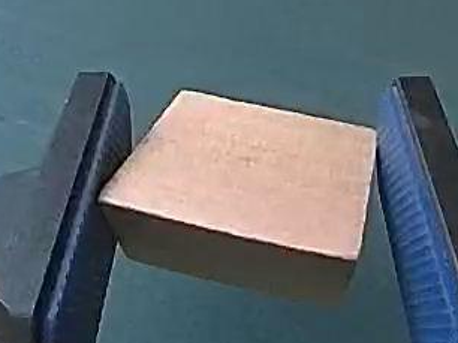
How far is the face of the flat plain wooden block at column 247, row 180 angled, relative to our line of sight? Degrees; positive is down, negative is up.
-47
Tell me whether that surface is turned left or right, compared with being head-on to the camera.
right
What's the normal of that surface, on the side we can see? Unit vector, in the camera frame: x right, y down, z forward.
x=0.09, y=-0.74, z=-0.67
